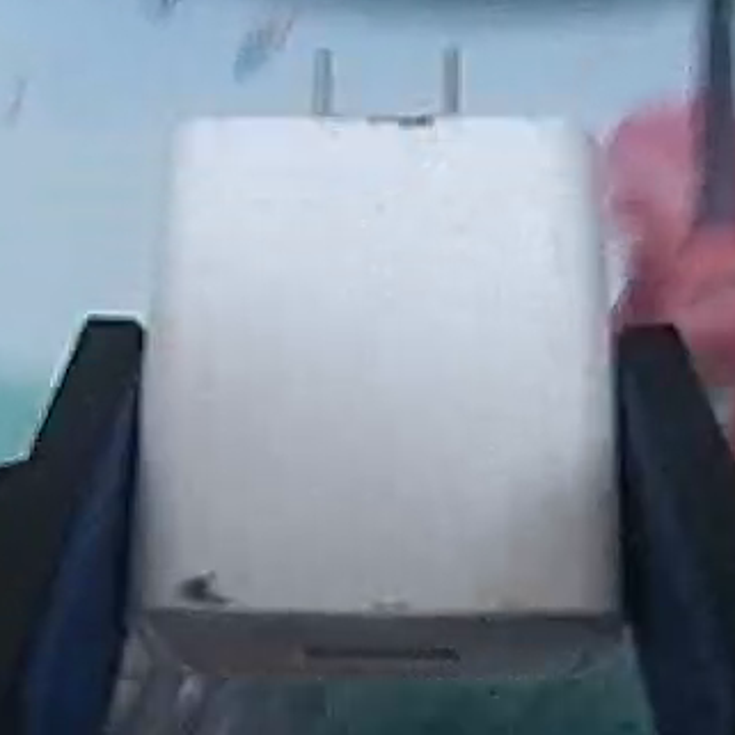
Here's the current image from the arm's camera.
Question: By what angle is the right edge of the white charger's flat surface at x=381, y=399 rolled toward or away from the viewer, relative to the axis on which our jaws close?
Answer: toward by 3°

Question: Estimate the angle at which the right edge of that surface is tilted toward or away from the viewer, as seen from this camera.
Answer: toward by 3°

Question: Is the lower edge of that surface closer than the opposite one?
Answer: yes

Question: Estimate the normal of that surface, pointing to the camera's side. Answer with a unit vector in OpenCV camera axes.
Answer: (-0.05, -0.31, -0.95)

